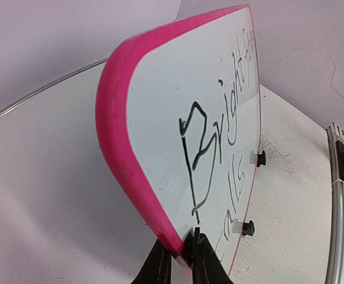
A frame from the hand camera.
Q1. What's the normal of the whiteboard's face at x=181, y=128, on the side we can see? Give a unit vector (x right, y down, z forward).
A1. [0.86, 0.05, -0.50]

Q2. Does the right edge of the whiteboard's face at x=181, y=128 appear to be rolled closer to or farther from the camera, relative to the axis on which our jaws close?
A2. Farther from the camera.

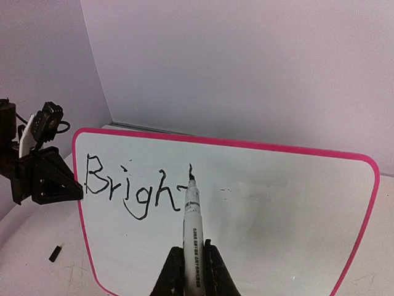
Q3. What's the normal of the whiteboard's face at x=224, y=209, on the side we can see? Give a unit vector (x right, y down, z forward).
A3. [-0.30, 0.16, -0.94]

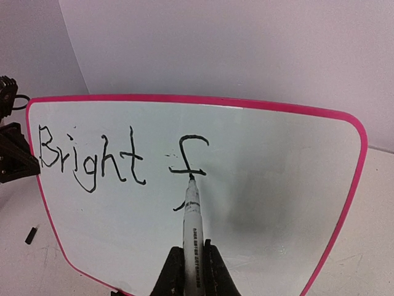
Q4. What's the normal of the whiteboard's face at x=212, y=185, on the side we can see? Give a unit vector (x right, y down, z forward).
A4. [-0.25, 0.28, -0.93]

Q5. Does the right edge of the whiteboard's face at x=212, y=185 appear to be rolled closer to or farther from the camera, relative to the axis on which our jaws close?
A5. Closer to the camera.

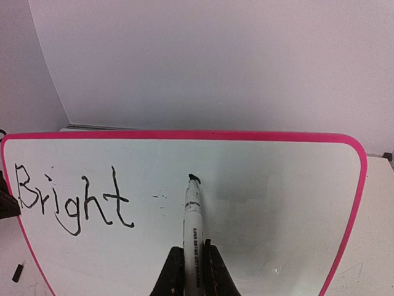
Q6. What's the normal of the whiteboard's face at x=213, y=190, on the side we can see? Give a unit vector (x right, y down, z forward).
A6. [-0.15, 0.21, -0.97]

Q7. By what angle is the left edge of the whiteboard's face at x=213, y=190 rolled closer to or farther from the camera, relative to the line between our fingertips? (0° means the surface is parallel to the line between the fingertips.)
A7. 10 degrees farther from the camera.

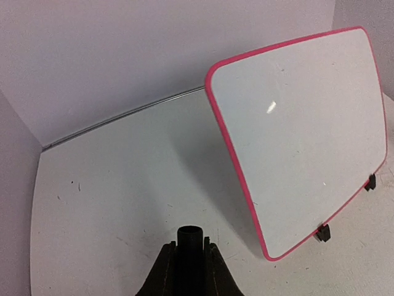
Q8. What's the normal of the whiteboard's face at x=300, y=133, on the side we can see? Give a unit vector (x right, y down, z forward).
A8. [0.28, 0.16, -0.95]

